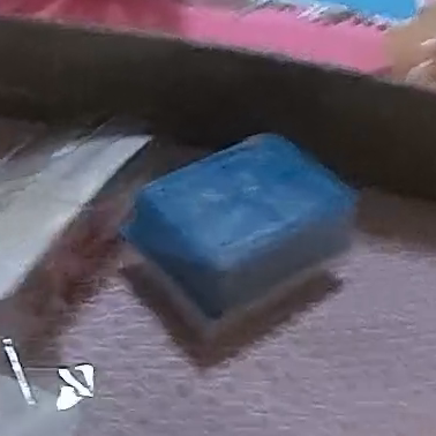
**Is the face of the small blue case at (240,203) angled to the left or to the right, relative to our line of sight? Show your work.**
Normal (right, down, forward): x=0.10, y=-0.70, z=-0.71
Result: Right

